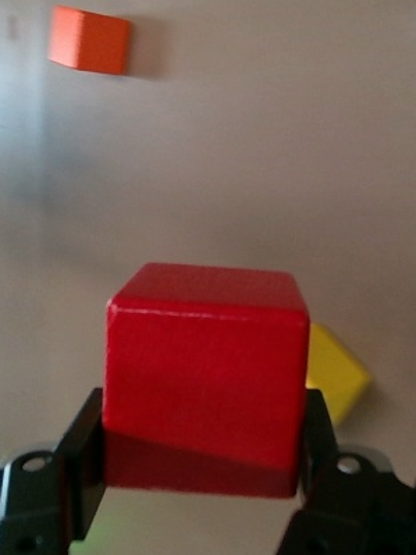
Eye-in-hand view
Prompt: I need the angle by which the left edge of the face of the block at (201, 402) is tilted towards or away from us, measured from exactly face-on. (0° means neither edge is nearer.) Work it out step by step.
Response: Normal (right, down, forward): x=-0.12, y=0.15, z=-0.98
Result: away by 8 degrees

